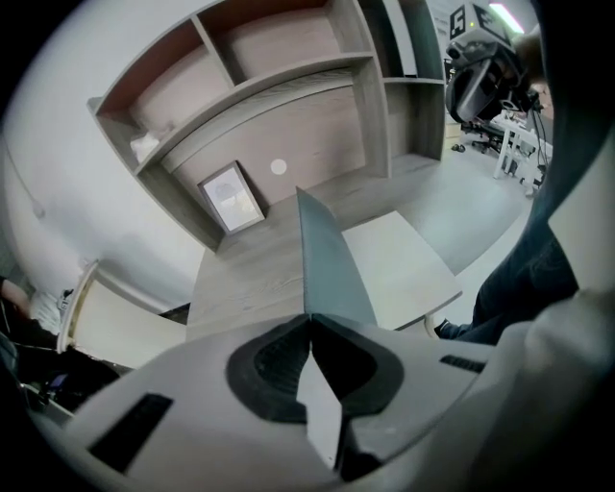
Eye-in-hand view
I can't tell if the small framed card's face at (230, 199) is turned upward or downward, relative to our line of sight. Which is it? down
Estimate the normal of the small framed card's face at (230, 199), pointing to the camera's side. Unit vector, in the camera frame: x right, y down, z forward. x=0.10, y=0.47, z=-0.88
